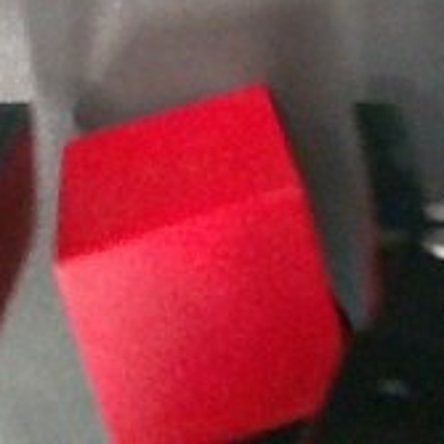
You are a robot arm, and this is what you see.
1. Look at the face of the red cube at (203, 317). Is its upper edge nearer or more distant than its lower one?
nearer
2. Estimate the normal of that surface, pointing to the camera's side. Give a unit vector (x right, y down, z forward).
x=0.09, y=0.40, z=-0.91
